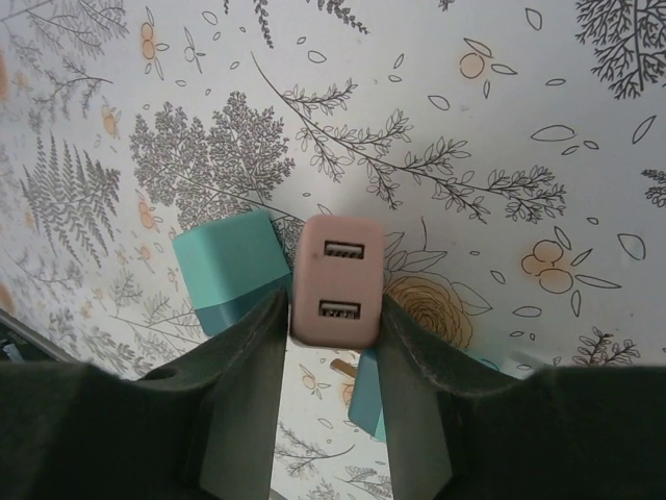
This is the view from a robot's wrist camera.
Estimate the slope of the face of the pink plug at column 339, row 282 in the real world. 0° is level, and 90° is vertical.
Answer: 48 degrees
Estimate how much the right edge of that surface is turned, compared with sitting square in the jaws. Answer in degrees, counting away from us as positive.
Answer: 7
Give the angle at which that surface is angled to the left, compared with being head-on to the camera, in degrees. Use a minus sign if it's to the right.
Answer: -8
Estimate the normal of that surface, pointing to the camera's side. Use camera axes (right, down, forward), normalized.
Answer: x=0.12, y=-0.12, z=-0.99
